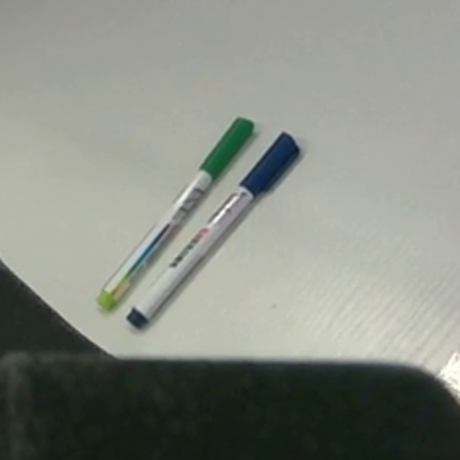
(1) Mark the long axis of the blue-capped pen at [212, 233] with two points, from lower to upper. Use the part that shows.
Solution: [131, 324] and [295, 139]
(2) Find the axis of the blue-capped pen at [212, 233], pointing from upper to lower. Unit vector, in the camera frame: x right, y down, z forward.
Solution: [-0.62, 0.74, -0.27]
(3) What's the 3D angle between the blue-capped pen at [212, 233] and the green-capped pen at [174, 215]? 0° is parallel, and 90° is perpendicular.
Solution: 5 degrees.
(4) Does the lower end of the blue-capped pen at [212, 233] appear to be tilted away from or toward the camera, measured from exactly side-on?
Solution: Toward.
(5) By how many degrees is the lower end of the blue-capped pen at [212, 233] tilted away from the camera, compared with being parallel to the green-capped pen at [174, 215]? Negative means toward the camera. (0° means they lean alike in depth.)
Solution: 3
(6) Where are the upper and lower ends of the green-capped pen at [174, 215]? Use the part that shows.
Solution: [250, 120] and [100, 307]
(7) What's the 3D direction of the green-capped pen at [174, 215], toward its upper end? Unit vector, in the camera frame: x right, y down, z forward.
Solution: [0.57, -0.76, 0.32]
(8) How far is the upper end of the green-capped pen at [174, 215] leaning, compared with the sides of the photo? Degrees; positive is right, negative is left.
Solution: 39
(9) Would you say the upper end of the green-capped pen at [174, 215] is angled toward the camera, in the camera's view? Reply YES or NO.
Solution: NO
